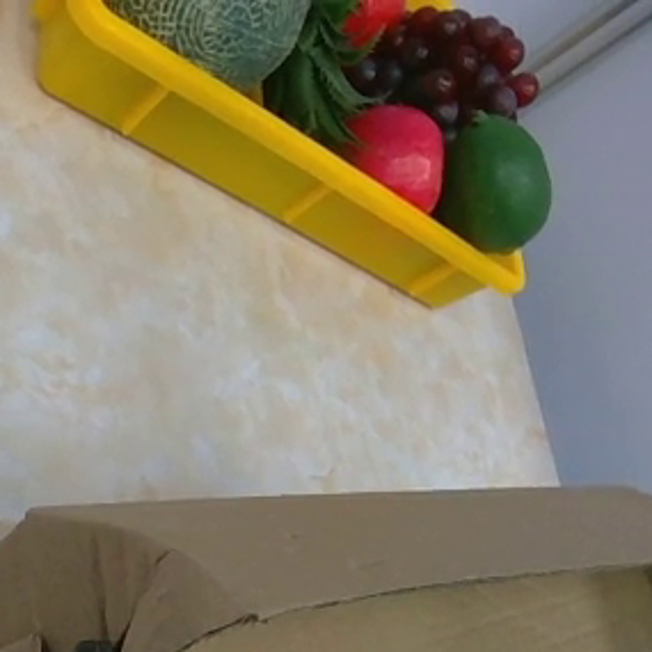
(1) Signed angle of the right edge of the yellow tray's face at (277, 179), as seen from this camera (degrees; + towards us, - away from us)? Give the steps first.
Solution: Normal (right, down, forward): x=-0.04, y=0.91, z=-0.42
Result: 4
